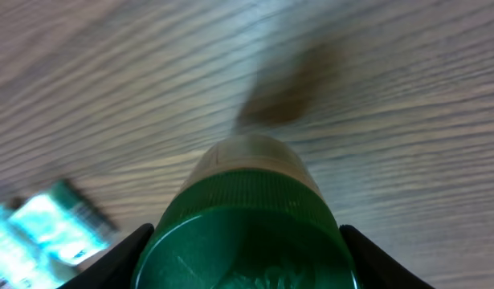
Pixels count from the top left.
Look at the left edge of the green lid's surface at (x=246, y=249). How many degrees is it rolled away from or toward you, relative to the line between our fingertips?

0 degrees

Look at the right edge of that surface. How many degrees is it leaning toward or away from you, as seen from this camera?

toward by 2 degrees

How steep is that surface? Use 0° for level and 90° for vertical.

17 degrees

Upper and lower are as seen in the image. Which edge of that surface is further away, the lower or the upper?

lower

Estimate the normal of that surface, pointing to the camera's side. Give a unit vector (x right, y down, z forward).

x=-0.03, y=0.16, z=-0.99

